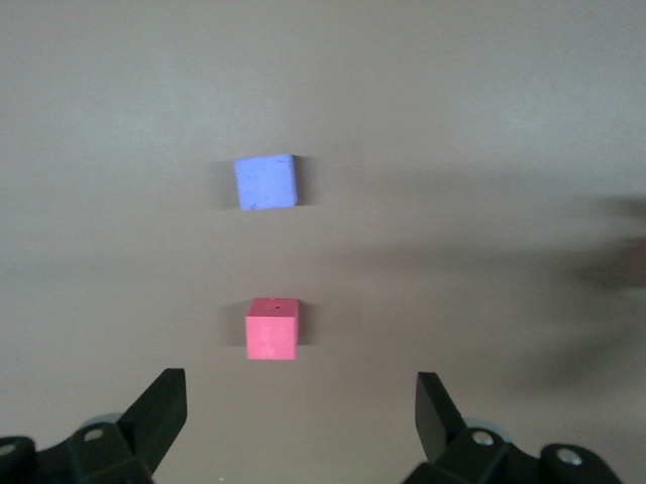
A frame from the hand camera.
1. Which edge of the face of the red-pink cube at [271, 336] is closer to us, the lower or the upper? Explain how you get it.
Normal (right, down, forward): x=0.01, y=0.21, z=-0.98
Result: the upper edge
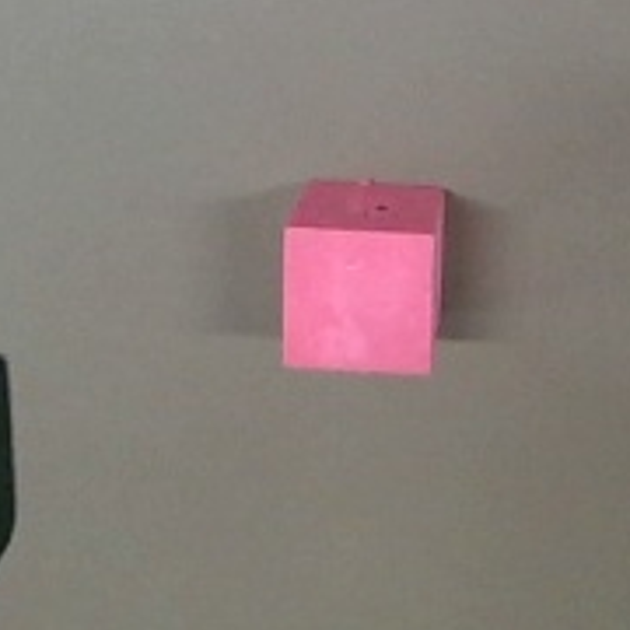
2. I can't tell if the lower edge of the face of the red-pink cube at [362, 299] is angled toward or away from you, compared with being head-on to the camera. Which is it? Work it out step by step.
Normal (right, down, forward): x=-0.12, y=0.36, z=-0.92
Result: away from me
